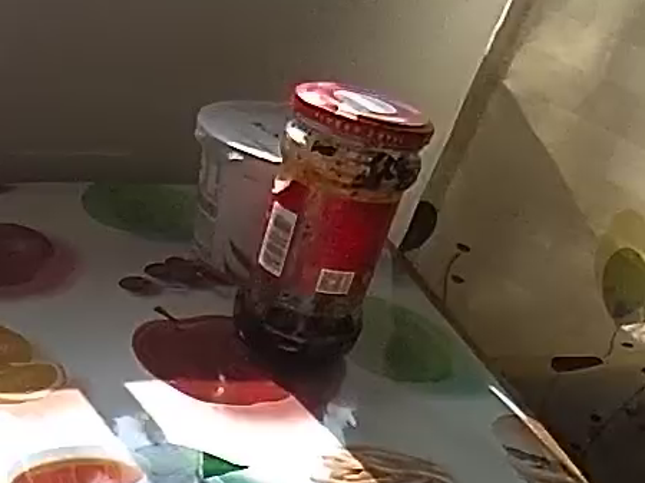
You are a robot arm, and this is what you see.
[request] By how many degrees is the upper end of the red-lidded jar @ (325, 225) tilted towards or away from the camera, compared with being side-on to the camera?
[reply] 21° towards
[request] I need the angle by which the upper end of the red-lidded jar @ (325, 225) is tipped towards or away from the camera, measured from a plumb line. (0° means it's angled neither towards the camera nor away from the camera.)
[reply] 1° away
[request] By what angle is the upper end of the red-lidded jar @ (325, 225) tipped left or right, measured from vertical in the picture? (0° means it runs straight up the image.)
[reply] 18° right
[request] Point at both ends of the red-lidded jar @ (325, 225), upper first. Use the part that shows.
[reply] (370, 92) and (283, 360)
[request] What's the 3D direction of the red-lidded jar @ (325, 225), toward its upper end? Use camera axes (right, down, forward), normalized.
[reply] x=0.27, y=-0.89, z=-0.37
